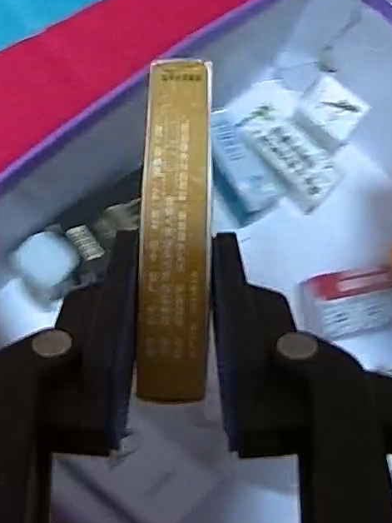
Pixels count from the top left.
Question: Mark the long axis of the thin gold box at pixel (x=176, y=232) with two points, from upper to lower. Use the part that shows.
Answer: (x=182, y=58) and (x=171, y=404)

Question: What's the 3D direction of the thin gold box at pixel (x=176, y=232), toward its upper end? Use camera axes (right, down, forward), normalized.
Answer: (0.02, -0.99, 0.13)

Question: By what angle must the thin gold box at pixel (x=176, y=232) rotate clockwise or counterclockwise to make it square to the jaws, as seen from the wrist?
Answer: Turn it counterclockwise by 2 degrees.

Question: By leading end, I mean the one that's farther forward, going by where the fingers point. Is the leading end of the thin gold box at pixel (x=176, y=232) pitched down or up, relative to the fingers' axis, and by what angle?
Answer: Up by 51 degrees.

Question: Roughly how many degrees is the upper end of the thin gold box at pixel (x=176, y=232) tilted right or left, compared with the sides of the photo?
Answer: Right by 2 degrees.

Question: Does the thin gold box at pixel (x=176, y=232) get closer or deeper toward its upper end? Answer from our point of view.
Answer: Deeper.

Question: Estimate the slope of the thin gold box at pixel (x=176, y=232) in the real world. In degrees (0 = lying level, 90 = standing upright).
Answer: 10 degrees.

